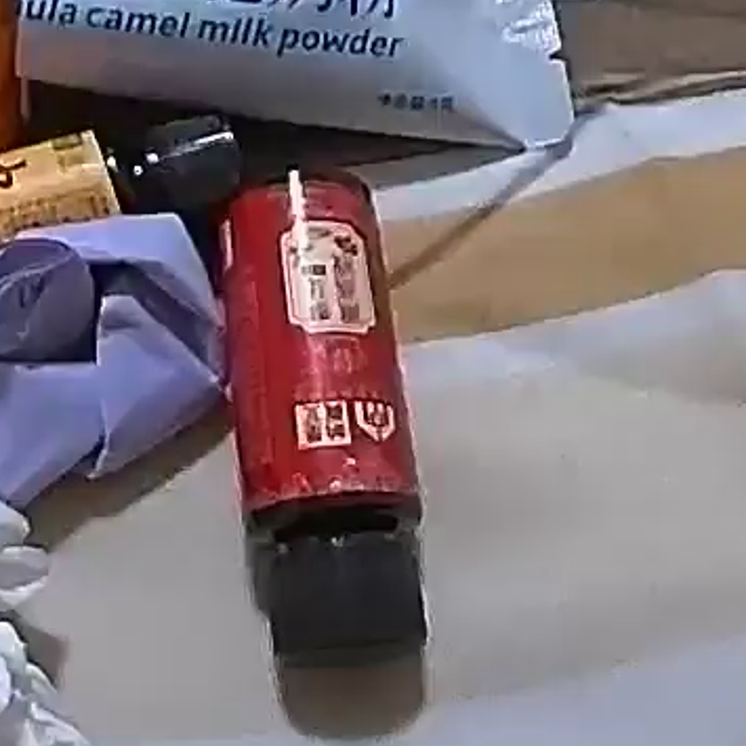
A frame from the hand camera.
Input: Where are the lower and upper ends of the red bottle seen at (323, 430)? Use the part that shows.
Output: (353, 688) and (296, 168)
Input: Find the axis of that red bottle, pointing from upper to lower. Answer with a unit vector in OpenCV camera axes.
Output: [0.12, 0.95, -0.28]
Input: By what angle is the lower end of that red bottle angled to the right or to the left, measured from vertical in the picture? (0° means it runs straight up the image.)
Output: Right by 6°
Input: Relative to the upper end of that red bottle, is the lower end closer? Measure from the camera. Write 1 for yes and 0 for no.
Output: 1
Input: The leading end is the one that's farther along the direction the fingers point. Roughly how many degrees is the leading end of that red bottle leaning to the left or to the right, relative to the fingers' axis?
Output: Left by 7°
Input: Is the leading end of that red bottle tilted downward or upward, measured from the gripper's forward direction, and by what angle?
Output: Up by 29°
